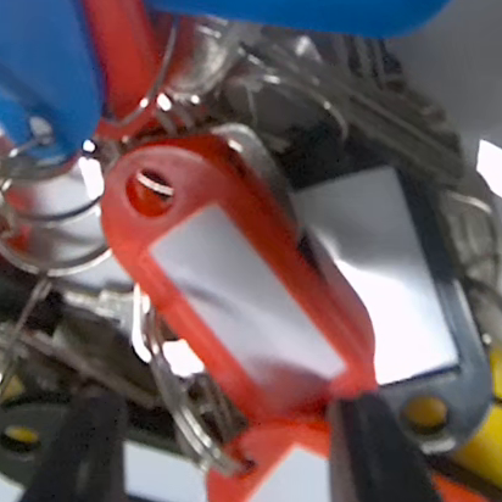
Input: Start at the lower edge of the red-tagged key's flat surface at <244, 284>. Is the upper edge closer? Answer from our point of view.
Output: Yes.
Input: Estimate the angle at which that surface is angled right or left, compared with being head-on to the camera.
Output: Left by 4 deg.
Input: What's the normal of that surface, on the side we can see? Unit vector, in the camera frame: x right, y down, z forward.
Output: (-0.06, 0.53, -0.84)
